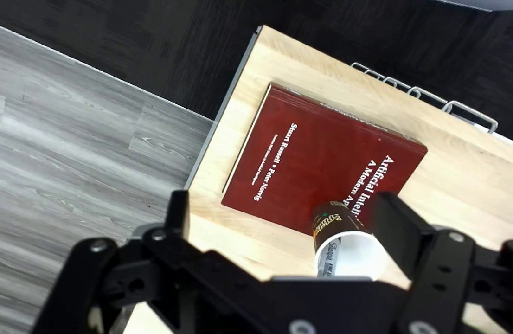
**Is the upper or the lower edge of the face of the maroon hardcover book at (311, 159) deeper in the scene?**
Lower

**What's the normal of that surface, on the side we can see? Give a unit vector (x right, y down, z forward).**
(0.04, 0.40, -0.91)

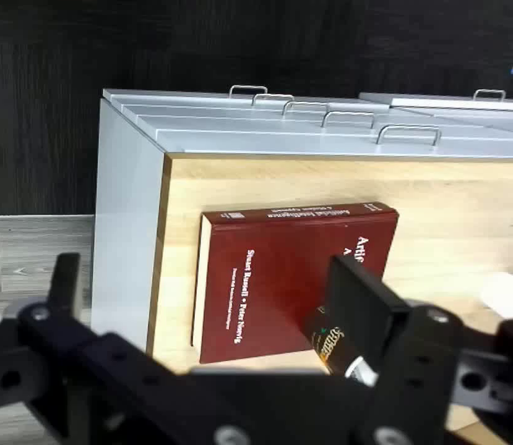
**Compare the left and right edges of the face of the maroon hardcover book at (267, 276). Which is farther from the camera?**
Right

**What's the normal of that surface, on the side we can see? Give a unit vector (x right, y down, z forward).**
(0.44, 0.38, -0.81)

